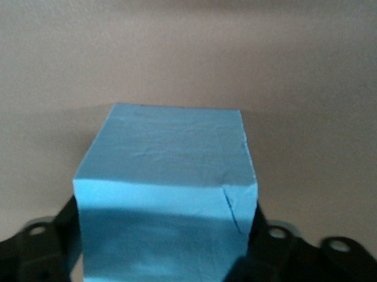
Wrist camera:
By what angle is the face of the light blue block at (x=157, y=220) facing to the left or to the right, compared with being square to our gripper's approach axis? left by 1 deg
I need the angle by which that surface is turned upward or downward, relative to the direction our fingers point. down by 14 deg
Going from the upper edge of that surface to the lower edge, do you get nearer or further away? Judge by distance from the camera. further away
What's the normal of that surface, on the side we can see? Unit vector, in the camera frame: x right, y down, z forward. [-0.01, 0.47, -0.88]
